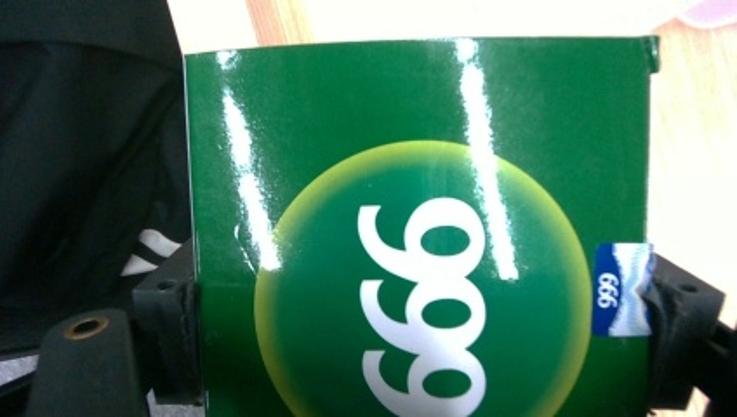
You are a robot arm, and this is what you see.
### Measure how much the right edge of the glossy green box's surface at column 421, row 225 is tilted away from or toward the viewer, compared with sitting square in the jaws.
Toward the viewer by 3 deg.

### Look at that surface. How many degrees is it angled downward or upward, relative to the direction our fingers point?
Upward by 13 deg.

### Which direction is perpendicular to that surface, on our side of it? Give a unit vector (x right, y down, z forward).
(-0.04, 0.09, -1.00)

